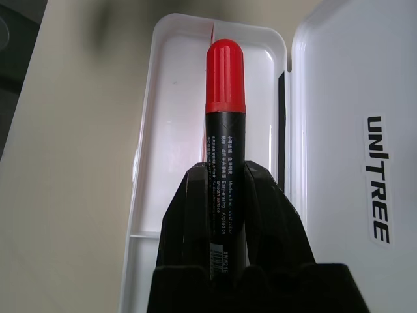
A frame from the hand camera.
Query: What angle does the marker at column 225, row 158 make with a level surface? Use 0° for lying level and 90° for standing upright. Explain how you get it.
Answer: Ends: upper column 224, row 39; lower column 225, row 279
Axis, lower to upper (right, down, forward): [0.00, -0.99, 0.12]
Up: [0.11, -0.19, -0.97]
Result: 4 degrees
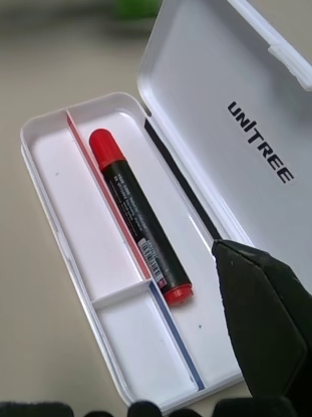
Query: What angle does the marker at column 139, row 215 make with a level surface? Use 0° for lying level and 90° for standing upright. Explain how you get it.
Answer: Ends: upper column 95, row 131; lower column 183, row 302
Axis, lower to upper (right, down, forward): [-0.43, -0.80, 0.42]
Up: [0.13, -0.52, -0.85]
Result: 0 degrees
